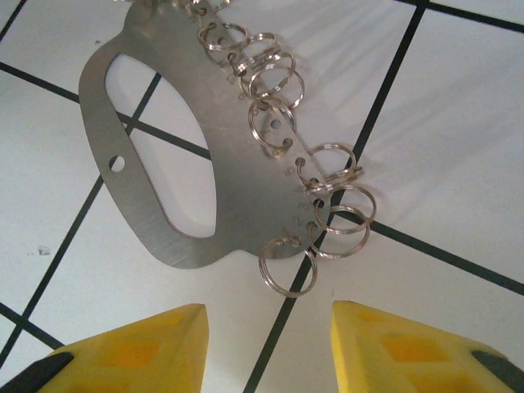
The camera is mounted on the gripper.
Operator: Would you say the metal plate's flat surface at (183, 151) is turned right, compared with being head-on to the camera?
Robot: No.
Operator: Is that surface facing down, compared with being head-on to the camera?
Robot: No.
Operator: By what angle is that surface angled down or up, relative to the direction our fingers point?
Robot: 38 degrees up.
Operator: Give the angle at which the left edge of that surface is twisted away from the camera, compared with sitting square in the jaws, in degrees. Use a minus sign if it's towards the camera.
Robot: 9
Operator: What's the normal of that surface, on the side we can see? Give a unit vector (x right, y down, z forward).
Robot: (-0.18, -0.20, -0.96)
